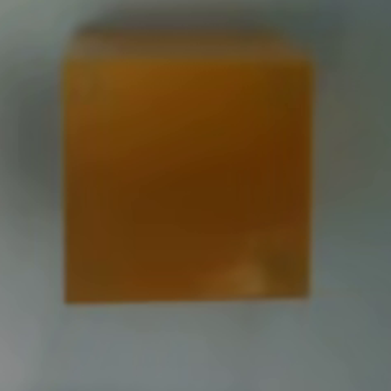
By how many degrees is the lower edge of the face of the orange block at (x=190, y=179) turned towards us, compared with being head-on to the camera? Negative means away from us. -12
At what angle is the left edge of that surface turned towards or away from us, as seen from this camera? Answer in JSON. {"direction": "towards", "degrees": 4}
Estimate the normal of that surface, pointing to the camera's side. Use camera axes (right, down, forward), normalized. x=0.07, y=0.22, z=-0.97
